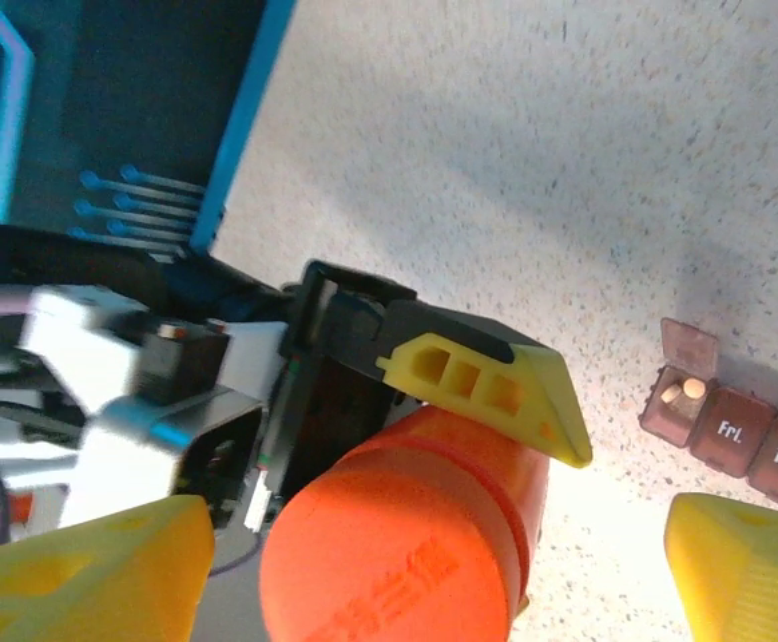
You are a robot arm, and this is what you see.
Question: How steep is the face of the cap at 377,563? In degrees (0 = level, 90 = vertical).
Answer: 27 degrees

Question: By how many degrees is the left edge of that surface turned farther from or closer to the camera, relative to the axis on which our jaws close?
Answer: 14 degrees farther from the camera

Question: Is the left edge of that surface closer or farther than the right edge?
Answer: farther

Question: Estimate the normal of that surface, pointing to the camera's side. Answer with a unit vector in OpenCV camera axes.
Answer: (-0.32, -0.06, -0.94)

